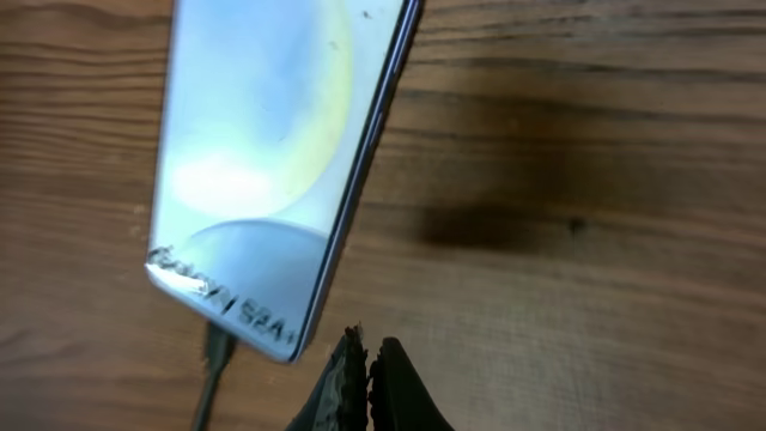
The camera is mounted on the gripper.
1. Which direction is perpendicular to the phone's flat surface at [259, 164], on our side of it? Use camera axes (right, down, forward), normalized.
[-0.36, 0.26, -0.90]
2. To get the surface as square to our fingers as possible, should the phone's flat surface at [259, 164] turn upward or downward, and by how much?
turn it 9 degrees down
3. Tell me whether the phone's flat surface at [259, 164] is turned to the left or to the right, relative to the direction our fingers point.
left
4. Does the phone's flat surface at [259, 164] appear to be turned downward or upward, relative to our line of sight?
down
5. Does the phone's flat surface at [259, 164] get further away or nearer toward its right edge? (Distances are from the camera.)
nearer
